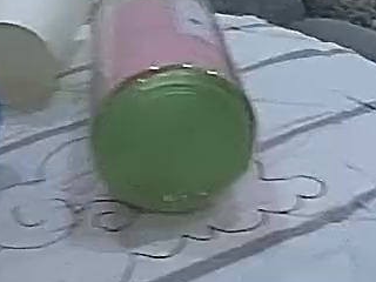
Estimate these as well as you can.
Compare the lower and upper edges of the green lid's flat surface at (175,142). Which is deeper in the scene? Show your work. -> Normal (right, down, forward): (0.13, 0.43, -0.89)
Result: Lower
